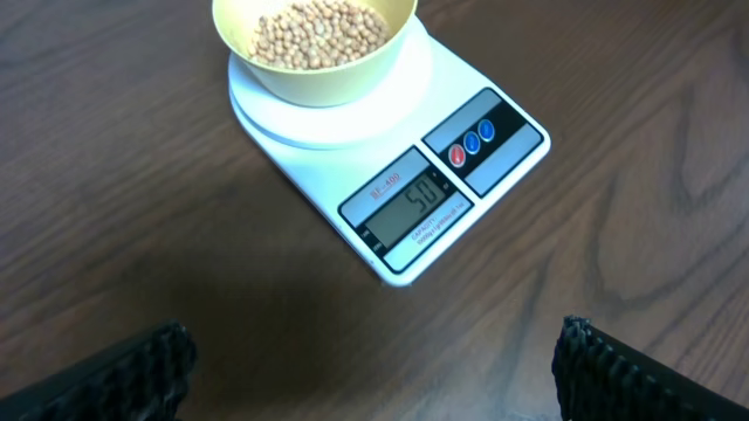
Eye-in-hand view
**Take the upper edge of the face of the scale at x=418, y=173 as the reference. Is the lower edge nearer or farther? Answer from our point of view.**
nearer

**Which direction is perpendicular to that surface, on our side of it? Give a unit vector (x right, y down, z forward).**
x=0.05, y=-0.34, z=-0.94

